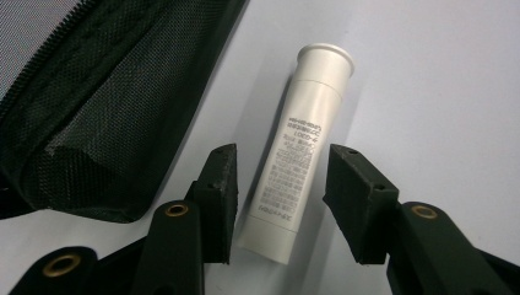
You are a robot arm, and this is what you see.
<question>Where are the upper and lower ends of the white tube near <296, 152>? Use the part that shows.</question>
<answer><330, 44> and <263, 256></answer>
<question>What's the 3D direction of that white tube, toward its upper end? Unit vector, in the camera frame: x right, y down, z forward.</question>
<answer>[0.33, -0.91, 0.26]</answer>
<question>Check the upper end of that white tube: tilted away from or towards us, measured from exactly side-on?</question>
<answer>Away</answer>
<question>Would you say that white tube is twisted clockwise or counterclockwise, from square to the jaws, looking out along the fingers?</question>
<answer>CW</answer>
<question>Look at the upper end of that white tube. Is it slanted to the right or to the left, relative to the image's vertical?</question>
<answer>Right</answer>
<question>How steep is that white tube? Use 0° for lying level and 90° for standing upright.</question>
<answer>1 deg</answer>
